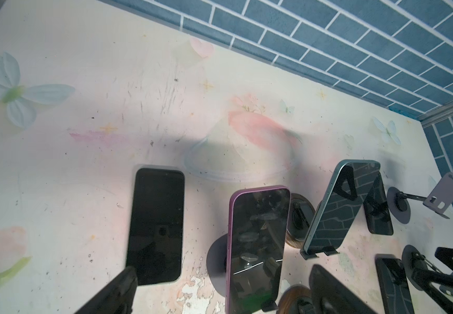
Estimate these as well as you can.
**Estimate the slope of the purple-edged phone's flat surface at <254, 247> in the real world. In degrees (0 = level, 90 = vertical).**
32°

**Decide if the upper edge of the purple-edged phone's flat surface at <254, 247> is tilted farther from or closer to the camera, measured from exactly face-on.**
closer

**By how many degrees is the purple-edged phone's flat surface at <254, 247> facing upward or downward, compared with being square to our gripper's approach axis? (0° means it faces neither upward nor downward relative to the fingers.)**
12° up

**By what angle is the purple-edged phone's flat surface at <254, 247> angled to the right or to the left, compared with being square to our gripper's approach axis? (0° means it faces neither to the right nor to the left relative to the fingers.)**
22° right

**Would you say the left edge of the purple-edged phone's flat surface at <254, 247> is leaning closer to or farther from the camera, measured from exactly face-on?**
closer

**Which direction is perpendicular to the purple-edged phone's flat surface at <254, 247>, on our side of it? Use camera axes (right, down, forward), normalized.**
(0.40, 0.17, -0.90)

